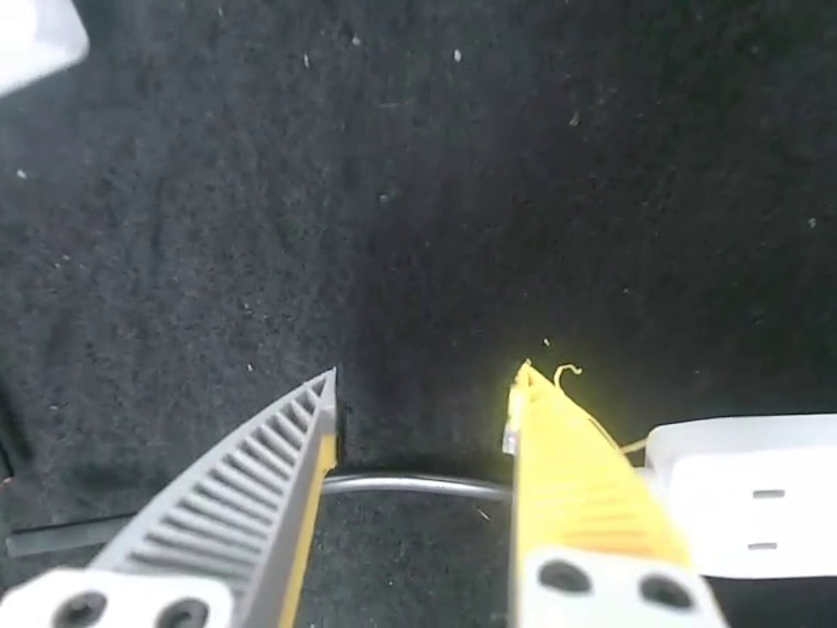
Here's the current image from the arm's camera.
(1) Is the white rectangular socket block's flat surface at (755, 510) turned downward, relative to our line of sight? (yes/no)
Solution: Yes
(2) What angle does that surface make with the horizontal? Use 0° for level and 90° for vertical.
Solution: 8°
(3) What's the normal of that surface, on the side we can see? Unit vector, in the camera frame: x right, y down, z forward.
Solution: x=-0.11, y=0.16, z=-0.98
